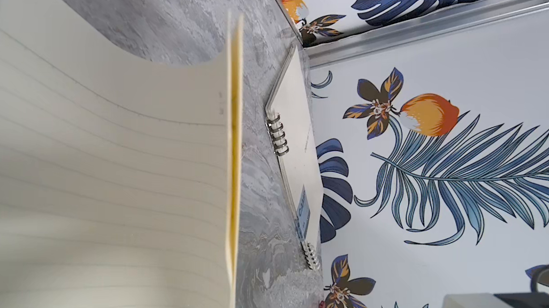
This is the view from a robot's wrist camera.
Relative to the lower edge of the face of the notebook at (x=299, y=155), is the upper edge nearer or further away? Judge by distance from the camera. Further away.
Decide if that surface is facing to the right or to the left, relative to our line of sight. Right.
